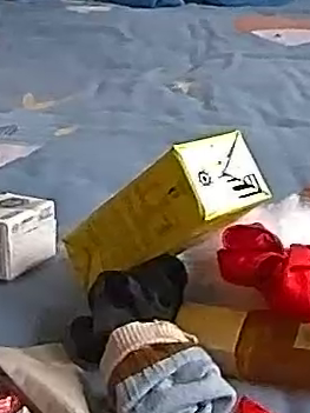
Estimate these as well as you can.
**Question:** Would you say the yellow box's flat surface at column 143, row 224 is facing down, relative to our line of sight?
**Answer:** yep

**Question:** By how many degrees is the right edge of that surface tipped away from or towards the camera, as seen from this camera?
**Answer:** 51 degrees towards the camera

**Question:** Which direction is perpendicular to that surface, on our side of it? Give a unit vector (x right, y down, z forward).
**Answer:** (-0.75, 0.21, -0.63)

